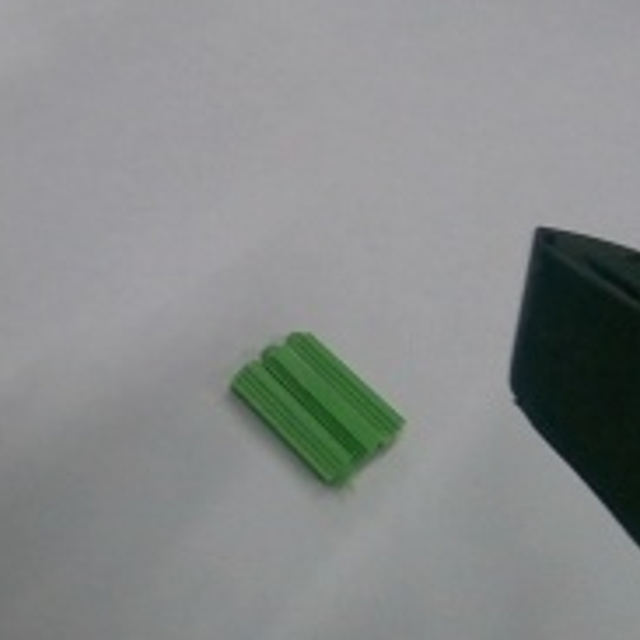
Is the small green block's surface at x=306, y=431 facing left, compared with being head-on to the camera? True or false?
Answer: False
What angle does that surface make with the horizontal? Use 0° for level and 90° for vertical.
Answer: 6°
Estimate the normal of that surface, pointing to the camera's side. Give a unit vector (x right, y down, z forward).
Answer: (0.27, -0.45, -0.85)
